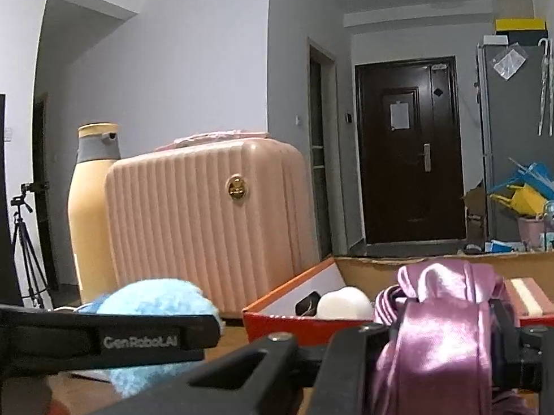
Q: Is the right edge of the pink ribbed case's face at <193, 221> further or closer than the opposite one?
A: closer
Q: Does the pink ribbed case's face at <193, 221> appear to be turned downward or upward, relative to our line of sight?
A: downward
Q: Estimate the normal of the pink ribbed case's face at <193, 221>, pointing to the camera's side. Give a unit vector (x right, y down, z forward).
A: x=-0.39, y=0.11, z=-0.91
